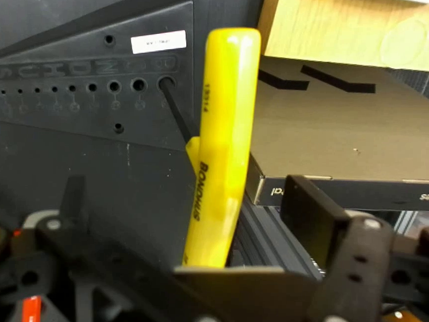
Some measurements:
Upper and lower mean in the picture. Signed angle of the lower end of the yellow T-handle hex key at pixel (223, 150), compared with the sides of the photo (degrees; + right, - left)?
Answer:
-7
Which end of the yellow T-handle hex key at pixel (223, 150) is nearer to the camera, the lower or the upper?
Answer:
the upper end
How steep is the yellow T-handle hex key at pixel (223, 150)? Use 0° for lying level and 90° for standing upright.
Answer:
8°
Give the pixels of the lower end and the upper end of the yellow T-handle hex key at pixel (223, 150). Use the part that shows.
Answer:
(208, 270) and (239, 27)
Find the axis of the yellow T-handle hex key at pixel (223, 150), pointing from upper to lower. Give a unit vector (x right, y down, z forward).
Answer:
[-0.11, 0.94, 0.32]
